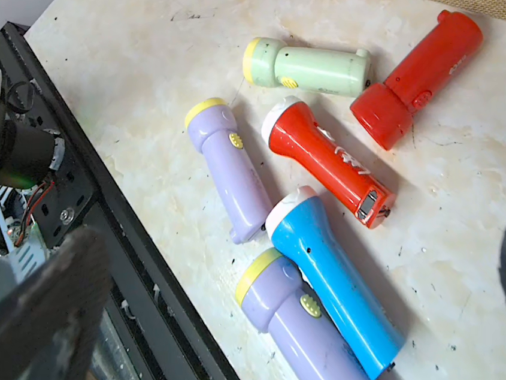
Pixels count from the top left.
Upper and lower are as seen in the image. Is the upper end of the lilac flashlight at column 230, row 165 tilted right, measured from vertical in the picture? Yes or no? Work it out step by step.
Ends: upper column 202, row 102; lower column 259, row 233
Result: no
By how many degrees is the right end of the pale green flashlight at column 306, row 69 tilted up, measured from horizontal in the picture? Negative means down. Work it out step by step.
Ends: right column 369, row 81; left column 243, row 57
Result: -10
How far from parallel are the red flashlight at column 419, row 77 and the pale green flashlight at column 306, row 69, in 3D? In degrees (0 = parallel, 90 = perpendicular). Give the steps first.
Ends: upper column 472, row 20; lower column 368, row 133
Axis, lower to upper (right, down, forward): x=0.73, y=-0.67, z=-0.16
Other ends: right column 369, row 81; left column 243, row 57
Other axis, left to right: x=0.86, y=0.27, z=-0.43
Result: 59 deg
